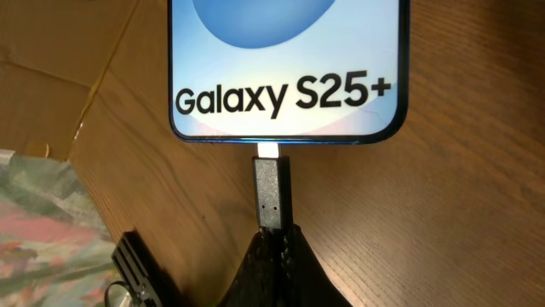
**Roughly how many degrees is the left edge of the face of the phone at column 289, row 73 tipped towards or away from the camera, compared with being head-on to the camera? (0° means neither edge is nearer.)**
away by 19 deg

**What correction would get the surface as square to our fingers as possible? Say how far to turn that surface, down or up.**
turn it down by 20 deg

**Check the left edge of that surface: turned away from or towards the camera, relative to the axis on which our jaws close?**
away

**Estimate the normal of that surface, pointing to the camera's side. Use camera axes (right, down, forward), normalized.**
[-0.38, 0.07, -0.92]

